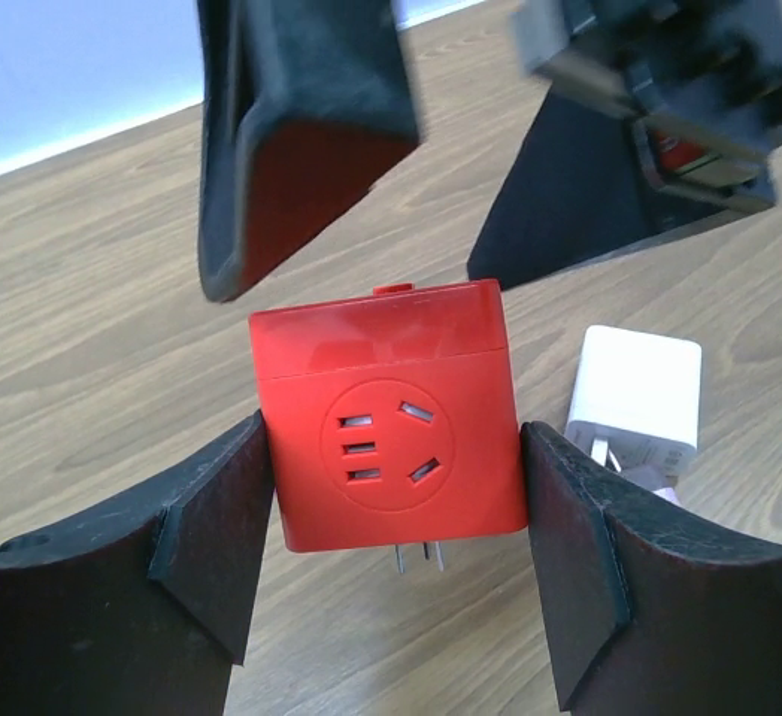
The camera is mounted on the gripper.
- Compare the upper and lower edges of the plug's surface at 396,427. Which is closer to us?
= upper
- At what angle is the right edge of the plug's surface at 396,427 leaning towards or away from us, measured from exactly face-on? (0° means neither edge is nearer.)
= towards by 8 degrees
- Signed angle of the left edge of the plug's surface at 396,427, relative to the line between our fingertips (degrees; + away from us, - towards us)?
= 5
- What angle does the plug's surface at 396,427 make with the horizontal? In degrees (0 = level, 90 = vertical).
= 46 degrees
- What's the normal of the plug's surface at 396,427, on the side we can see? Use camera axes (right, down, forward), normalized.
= [-0.15, 0.14, -0.98]
